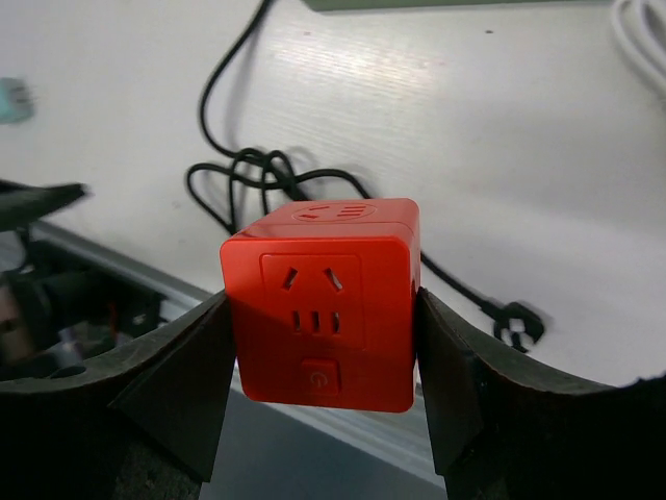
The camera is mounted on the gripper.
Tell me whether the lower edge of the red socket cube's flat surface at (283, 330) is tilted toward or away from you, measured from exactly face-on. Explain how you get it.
Normal (right, down, forward): [-0.24, 0.29, -0.93]
Result: away from me
